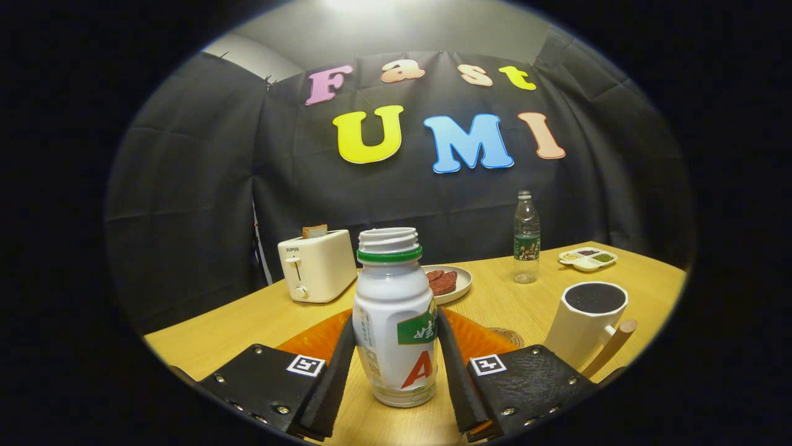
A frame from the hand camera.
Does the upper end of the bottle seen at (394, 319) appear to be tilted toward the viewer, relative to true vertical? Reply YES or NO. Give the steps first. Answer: Ends: upper (387, 228); lower (404, 407)
Axis, lower to upper (right, down, forward): [-0.06, -0.98, 0.18]
Up: [-0.11, -0.99, -0.02]
Result: NO
